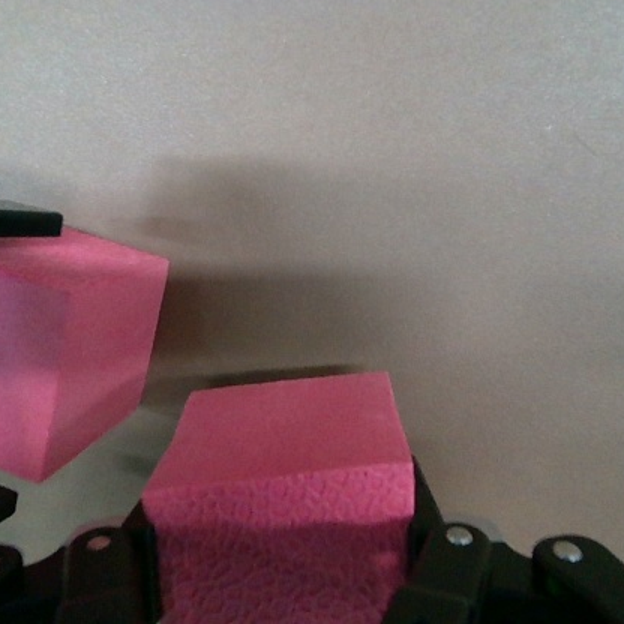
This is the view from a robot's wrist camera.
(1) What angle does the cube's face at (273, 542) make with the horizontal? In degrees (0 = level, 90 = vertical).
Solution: 11 degrees
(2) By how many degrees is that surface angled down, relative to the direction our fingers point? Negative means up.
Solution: -2
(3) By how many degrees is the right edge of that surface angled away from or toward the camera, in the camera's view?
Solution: toward by 5 degrees
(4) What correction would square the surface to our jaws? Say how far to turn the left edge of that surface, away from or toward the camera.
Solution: 0 degrees
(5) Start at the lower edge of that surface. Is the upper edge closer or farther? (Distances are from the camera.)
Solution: closer
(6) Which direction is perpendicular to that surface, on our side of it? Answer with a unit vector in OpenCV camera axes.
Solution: (-0.02, 0.17, -0.99)
